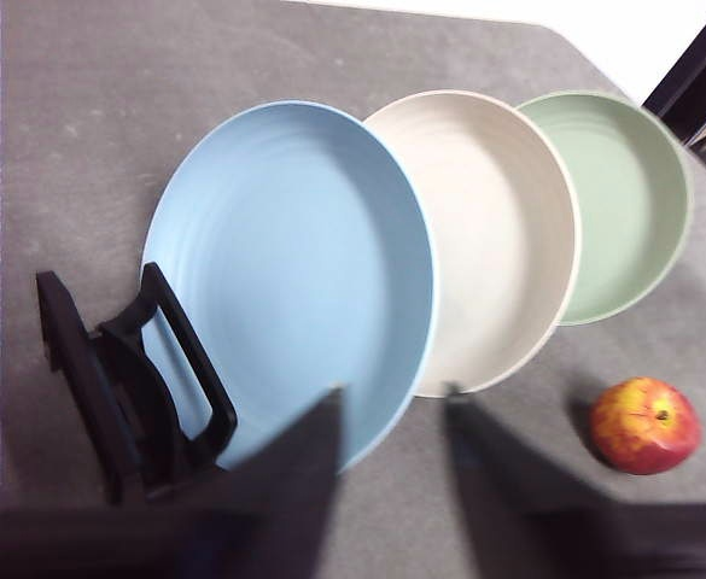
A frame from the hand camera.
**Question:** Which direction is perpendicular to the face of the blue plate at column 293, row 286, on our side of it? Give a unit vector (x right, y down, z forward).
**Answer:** [-0.47, -0.07, -0.88]

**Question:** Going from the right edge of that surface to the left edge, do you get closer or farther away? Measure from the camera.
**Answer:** Farther away.

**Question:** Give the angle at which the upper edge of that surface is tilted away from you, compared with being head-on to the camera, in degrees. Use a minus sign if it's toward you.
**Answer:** 5

